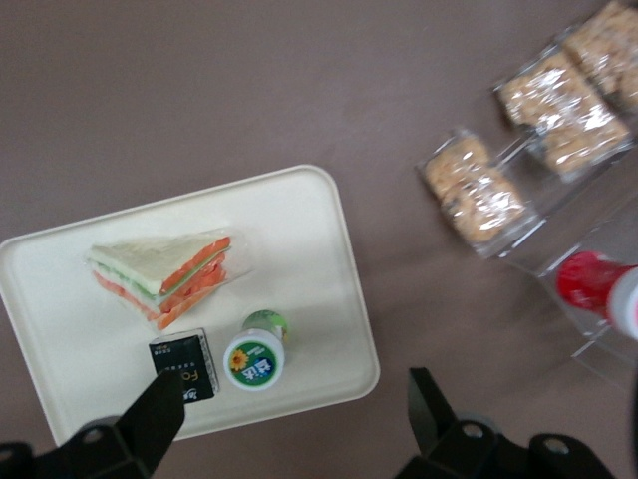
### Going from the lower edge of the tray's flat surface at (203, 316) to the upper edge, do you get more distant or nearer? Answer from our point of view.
nearer

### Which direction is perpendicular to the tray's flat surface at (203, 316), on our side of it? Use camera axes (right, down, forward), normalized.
(-0.01, 0.13, -0.99)

